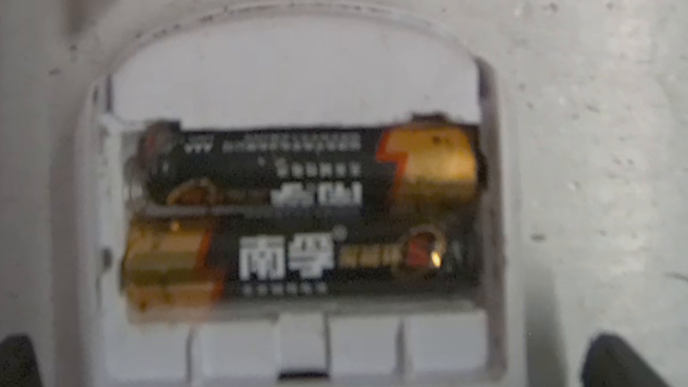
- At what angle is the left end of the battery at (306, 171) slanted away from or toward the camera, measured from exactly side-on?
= 0°
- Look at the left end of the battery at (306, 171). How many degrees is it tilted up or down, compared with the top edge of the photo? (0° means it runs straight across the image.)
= 2° down
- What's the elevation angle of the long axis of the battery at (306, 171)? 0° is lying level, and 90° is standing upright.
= 0°
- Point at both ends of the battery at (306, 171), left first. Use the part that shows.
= (130, 176) and (484, 165)
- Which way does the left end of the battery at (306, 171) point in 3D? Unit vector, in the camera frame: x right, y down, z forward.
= x=-1.00, y=0.05, z=-0.04
